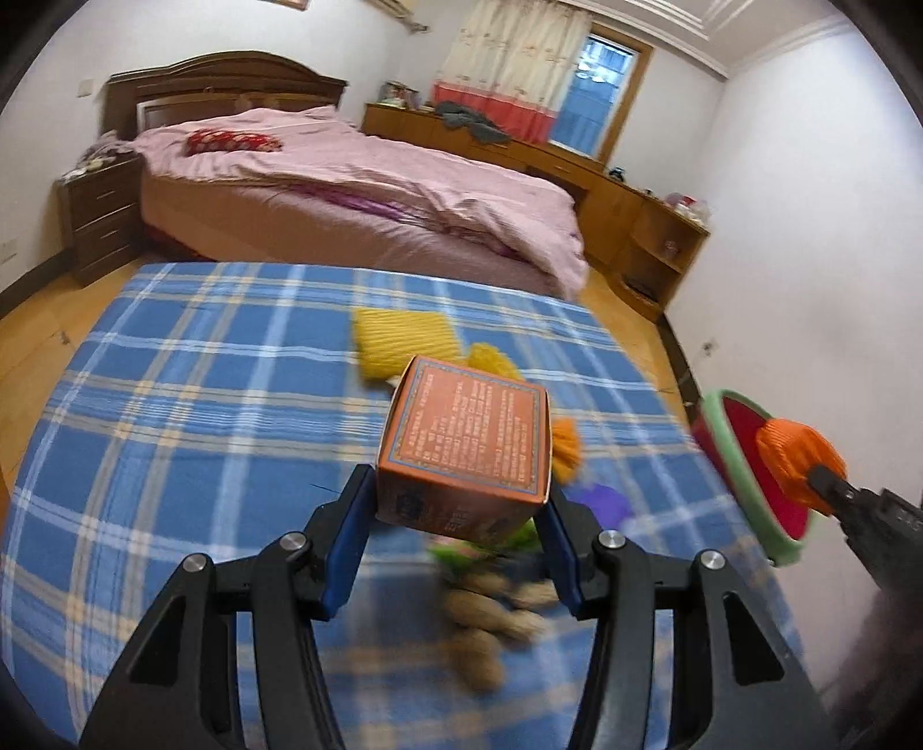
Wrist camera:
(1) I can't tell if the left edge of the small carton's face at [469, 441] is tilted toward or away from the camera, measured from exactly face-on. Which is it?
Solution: Toward the camera.
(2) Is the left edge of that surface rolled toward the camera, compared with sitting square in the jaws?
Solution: Yes.
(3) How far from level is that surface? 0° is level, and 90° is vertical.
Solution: 14°.
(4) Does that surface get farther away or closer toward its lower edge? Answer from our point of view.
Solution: Closer.
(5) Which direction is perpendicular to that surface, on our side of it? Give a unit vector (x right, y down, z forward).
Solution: [0.18, -0.60, -0.78]
